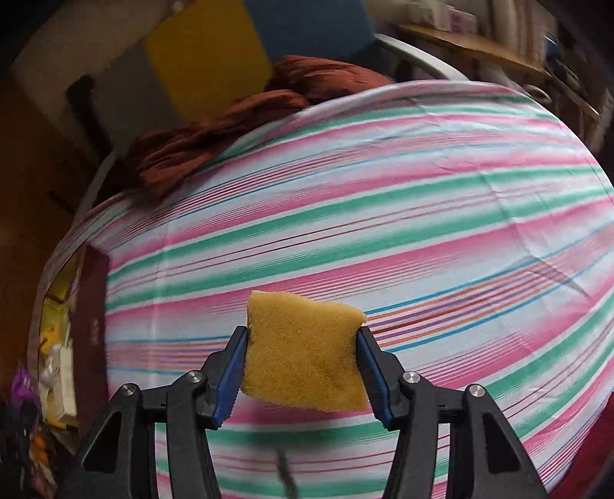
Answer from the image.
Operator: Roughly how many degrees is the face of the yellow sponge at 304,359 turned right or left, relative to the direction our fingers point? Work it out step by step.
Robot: Normal (right, down, forward): (0.03, -0.26, -0.96)
Fingers: (-0.02, -0.18, 0.98)
Result: 0 deg
